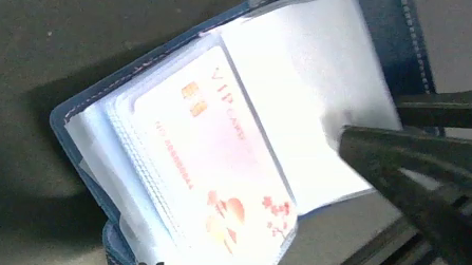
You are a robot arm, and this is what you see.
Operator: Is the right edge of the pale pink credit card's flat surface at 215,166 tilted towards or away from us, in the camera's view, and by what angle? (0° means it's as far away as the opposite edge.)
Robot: away from us by 49 degrees
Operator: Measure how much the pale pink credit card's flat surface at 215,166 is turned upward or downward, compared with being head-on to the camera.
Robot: upward by 4 degrees
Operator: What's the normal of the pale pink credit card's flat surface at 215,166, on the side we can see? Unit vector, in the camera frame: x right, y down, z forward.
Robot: [0.78, -0.10, -0.62]
